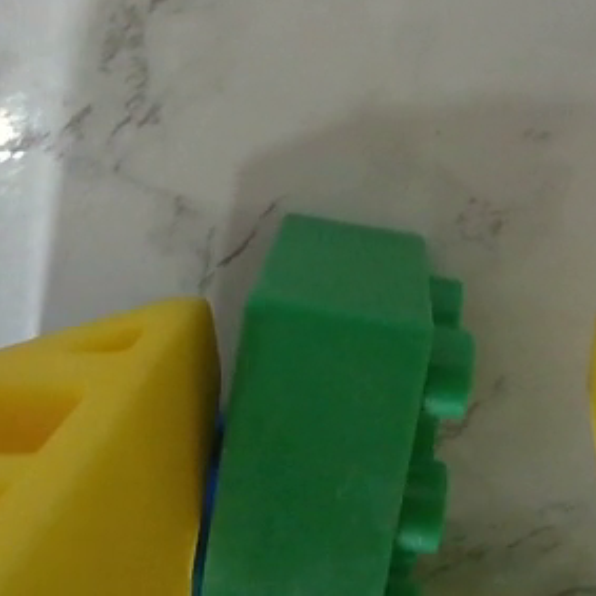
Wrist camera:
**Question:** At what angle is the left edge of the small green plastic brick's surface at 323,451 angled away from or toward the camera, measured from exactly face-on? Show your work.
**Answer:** Normal (right, down, forward): [-0.14, 0.35, -0.92]
Result: away by 7°

